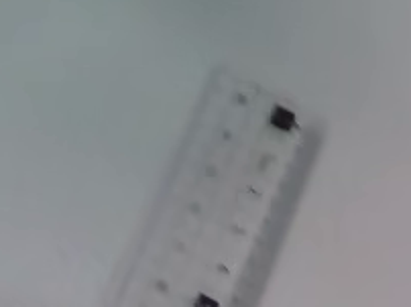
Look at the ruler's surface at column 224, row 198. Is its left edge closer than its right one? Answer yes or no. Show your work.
Normal (right, down, forward): x=0.22, y=-0.17, z=-0.96
Result: yes

